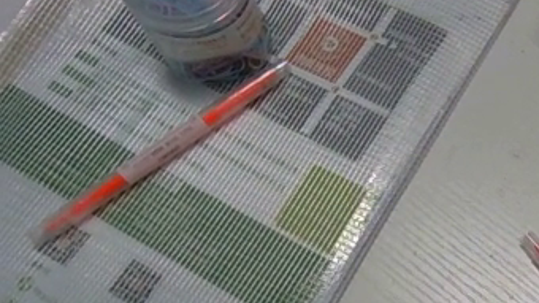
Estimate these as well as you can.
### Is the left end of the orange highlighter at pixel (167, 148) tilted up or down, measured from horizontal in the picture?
down

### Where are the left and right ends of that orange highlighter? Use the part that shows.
(32, 240) and (288, 65)

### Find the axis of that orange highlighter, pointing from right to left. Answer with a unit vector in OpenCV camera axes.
(-0.80, 0.60, -0.06)

